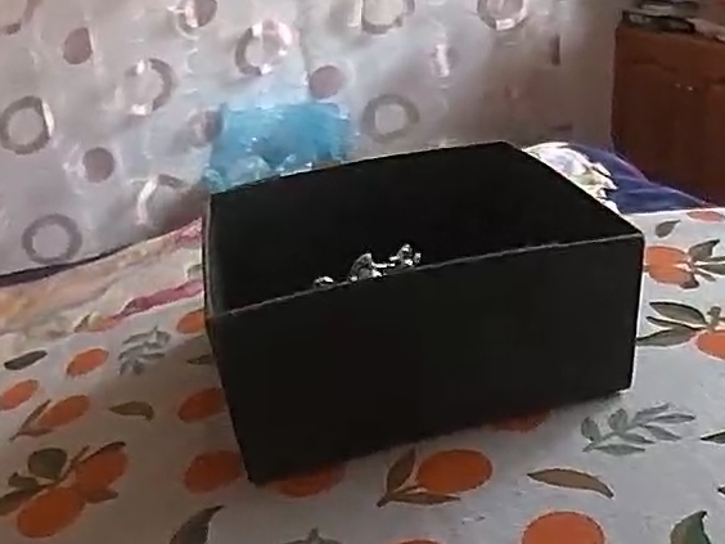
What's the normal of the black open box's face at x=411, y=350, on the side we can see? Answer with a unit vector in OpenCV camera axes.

(0.20, 0.37, -0.91)

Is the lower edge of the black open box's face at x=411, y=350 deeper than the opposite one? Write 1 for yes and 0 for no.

1

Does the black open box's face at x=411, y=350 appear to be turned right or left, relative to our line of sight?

right

